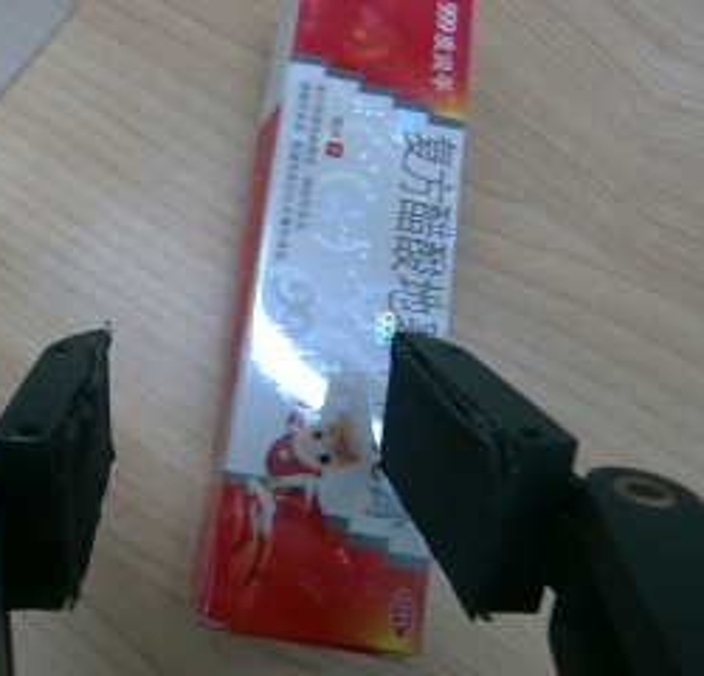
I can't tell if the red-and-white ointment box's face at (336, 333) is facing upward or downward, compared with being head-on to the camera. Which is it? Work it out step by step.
Normal (right, down, forward): (0.29, -0.20, -0.94)
Result: Up.
